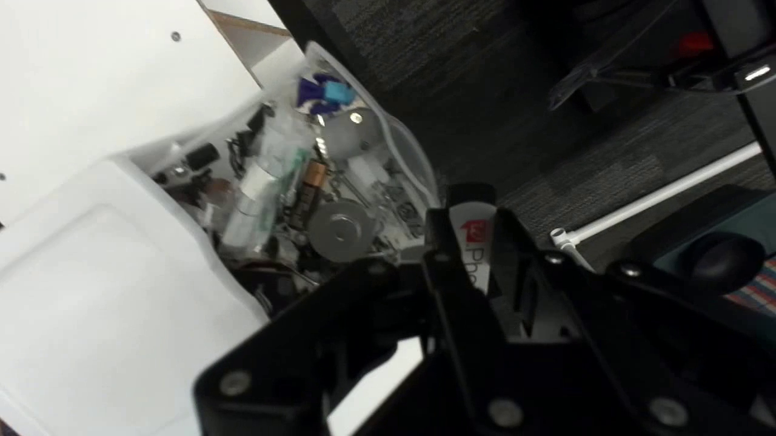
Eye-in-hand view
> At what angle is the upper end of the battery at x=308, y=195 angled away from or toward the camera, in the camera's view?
Toward the camera by 20 degrees.
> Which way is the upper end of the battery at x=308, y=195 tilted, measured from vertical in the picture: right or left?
Right.
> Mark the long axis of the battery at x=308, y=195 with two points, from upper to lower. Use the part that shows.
x=321, y=162 and x=294, y=229
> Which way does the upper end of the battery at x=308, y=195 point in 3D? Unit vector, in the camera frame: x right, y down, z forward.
[0.41, -0.85, -0.32]
